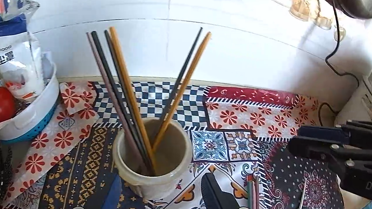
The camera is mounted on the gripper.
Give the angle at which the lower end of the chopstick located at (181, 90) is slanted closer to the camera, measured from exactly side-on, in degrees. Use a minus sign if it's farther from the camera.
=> -6
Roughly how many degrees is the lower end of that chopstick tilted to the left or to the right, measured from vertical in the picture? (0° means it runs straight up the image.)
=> Left by 26°.
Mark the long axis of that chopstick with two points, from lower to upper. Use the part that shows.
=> (152, 150) and (209, 31)
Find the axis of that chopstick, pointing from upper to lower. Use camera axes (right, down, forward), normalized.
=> [-0.44, 0.89, 0.14]
